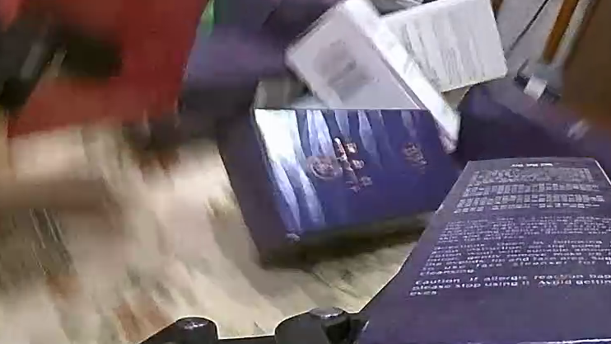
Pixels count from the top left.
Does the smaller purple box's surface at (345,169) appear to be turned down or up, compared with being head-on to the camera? up
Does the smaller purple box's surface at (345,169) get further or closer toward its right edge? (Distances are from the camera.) further
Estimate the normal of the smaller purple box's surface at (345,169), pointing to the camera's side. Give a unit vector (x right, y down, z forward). [0.47, -0.49, -0.73]
